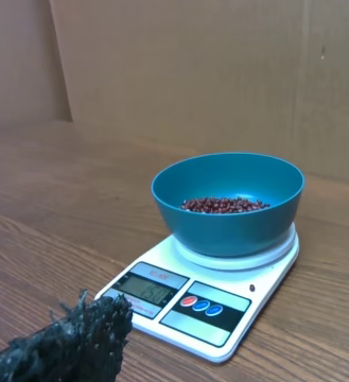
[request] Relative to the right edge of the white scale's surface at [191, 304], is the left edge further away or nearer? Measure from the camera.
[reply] further away
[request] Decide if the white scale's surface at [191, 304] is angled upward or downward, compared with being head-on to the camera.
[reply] up
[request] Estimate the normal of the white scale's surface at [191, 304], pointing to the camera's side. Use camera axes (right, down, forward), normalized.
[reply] (-0.18, -0.85, -0.50)
